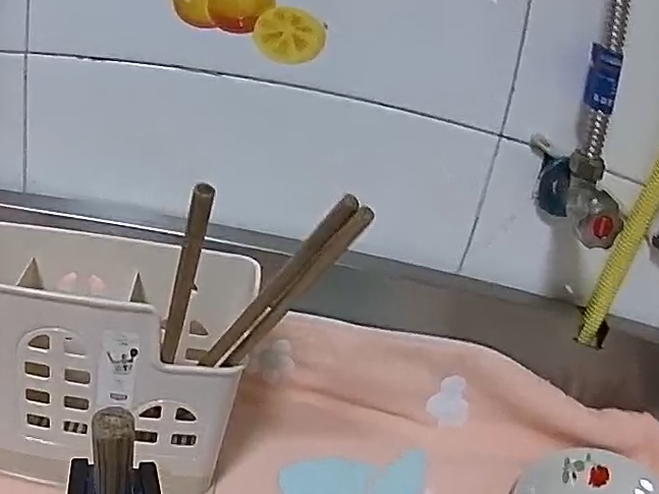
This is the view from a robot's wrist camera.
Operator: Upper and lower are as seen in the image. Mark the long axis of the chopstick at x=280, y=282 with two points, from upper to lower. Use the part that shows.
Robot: x=354, y=196 and x=204, y=368
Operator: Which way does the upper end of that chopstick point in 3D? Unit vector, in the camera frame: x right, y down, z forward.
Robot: (0.53, -0.58, -0.61)
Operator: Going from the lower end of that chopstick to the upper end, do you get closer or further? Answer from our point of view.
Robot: Closer
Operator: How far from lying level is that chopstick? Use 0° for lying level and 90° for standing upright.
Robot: 64 degrees
